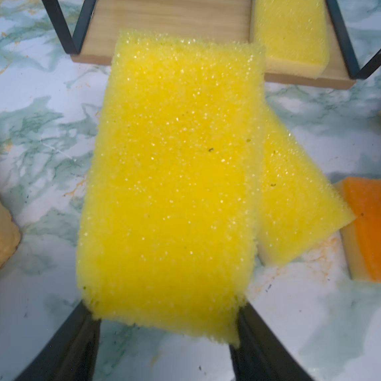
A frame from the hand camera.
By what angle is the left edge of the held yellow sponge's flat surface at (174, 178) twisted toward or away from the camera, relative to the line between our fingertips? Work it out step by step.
Normal (right, down, forward): [0.14, -0.17, -0.98]
Line between the fingertips: [0.99, -0.01, 0.13]
Result: 1° toward the camera
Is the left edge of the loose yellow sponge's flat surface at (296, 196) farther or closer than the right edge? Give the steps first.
Normal (right, down, forward): [0.13, -0.32, -0.94]
Result: closer
